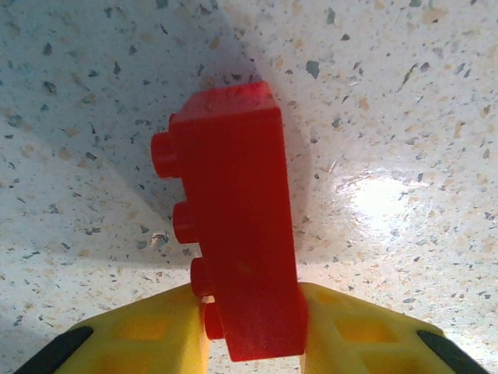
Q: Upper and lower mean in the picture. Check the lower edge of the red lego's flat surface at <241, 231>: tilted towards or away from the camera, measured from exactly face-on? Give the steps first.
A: Normal (right, down, forward): [-0.02, 0.41, -0.91]
Result: Away.
